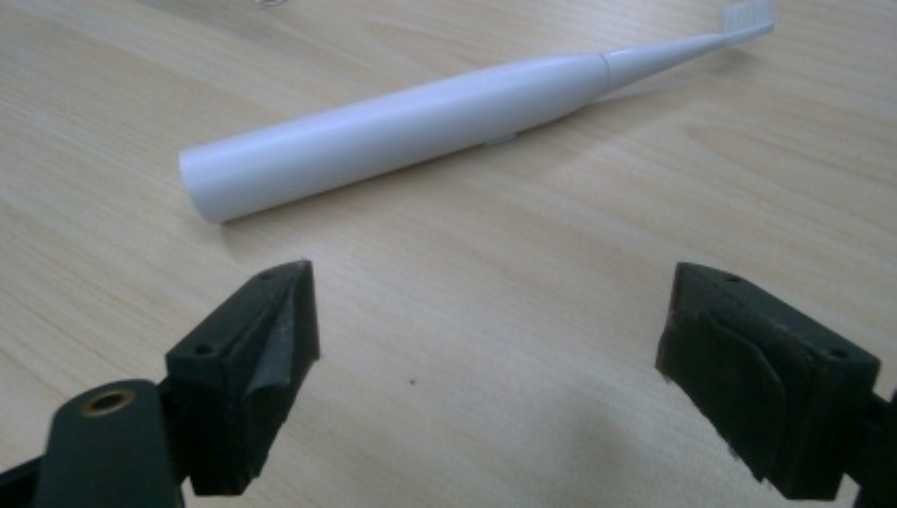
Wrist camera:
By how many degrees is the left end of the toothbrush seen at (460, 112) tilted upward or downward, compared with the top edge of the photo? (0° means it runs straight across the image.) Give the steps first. Ends: left (187, 191); right (773, 25)
Result: 16 deg down
